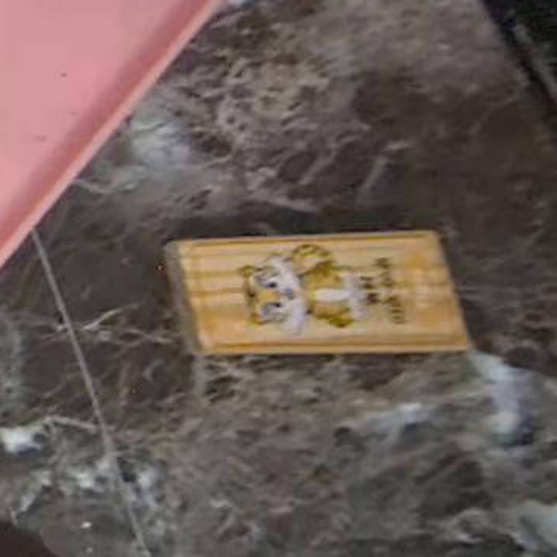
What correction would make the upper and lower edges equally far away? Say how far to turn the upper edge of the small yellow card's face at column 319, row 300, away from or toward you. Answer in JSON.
{"turn": "toward", "degrees": 5}
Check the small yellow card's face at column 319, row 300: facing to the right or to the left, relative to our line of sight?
Right.
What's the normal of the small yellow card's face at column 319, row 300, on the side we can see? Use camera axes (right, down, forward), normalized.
(0.32, -0.10, -0.94)
